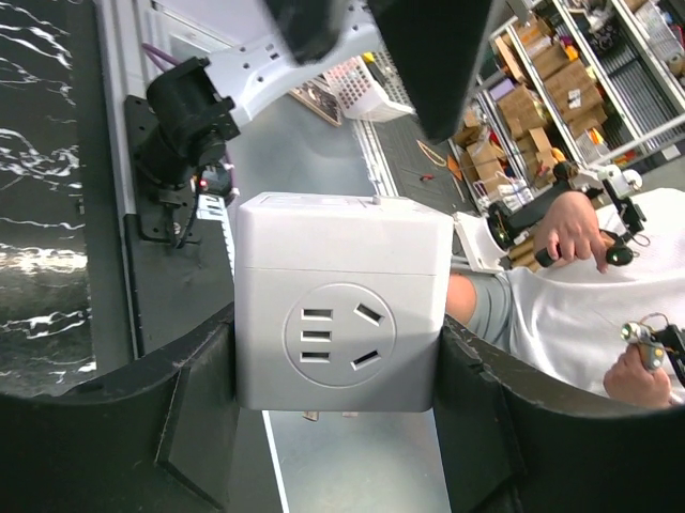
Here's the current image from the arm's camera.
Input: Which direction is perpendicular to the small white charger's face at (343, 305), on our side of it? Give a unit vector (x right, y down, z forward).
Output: x=0.04, y=0.21, z=-0.98
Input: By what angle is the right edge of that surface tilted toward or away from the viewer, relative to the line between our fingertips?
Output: 3° away from the viewer
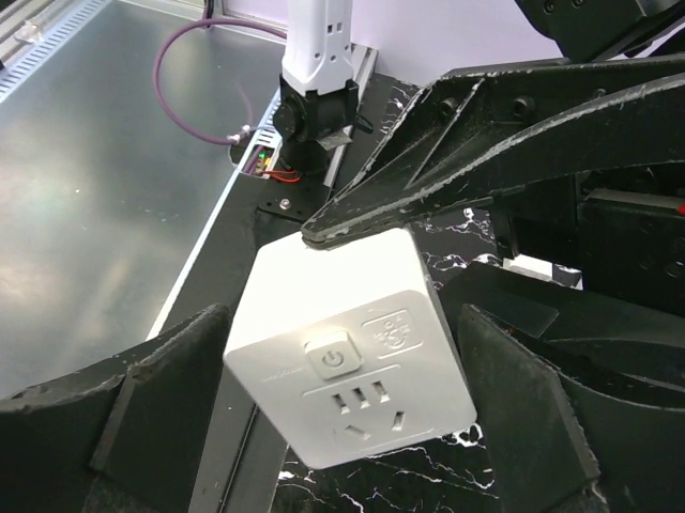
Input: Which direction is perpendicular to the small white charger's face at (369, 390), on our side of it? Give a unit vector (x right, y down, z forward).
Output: x=0.00, y=0.46, z=-0.89
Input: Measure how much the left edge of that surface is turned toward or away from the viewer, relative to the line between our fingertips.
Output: 1° toward the viewer
